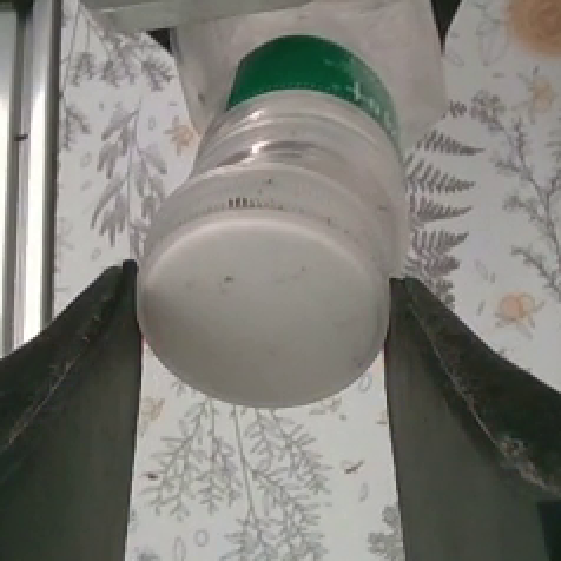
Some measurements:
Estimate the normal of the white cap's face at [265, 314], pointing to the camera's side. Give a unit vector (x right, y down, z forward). x=-0.05, y=0.56, z=-0.82
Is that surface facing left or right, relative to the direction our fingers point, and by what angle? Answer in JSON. {"direction": "left", "degrees": 3}
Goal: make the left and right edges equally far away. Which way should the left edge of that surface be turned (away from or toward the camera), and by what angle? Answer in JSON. {"turn": "toward", "degrees": 4}
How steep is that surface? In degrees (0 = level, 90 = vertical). 44°
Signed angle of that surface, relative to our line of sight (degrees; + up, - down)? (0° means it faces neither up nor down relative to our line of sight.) -36
